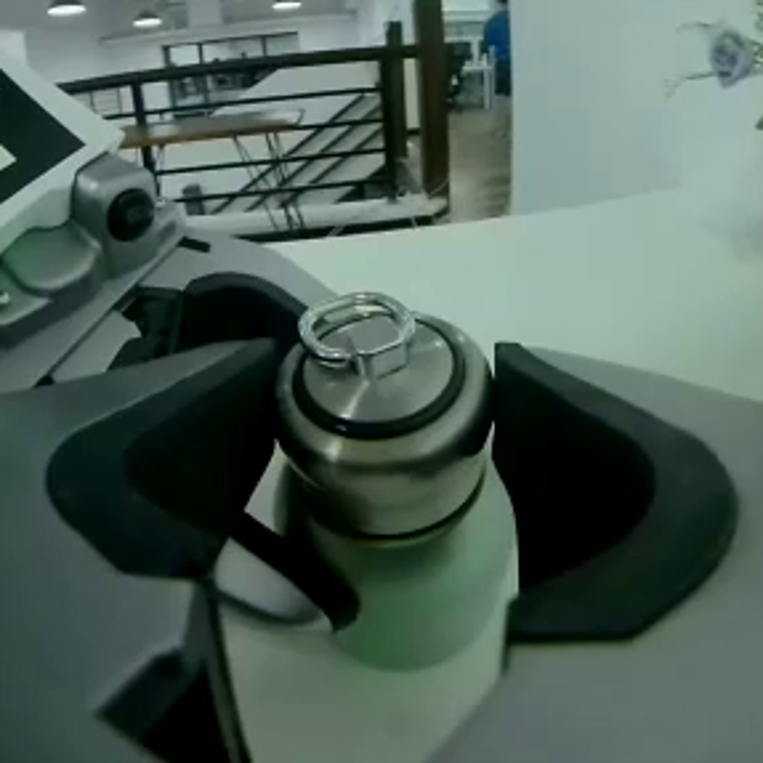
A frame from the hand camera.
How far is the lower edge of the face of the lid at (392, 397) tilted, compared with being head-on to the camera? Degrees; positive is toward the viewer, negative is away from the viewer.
27
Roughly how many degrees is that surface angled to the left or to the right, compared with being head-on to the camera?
3° right
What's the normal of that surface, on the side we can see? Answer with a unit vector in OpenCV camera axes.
x=0.02, y=-0.49, z=-0.87
